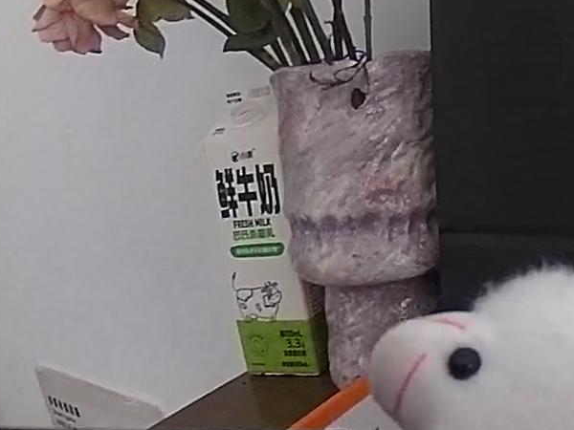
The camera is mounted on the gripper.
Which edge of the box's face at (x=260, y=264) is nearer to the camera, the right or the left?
The right edge

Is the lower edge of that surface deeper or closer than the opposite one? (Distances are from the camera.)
Deeper

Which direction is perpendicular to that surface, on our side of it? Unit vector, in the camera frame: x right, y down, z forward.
x=-0.50, y=0.21, z=-0.84

